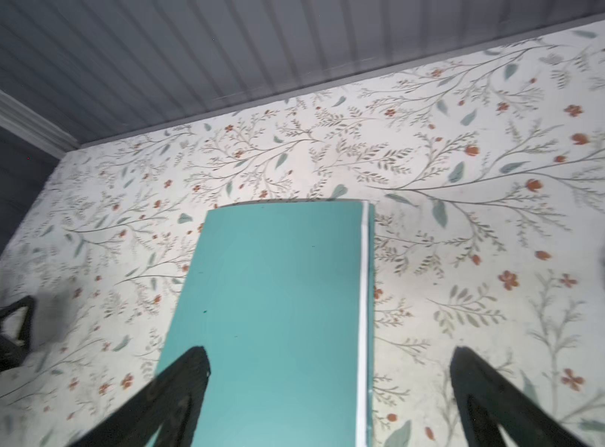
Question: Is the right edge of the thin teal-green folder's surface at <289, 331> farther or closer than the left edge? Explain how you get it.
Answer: Normal (right, down, forward): (-0.38, -0.42, -0.82)
Result: Closer

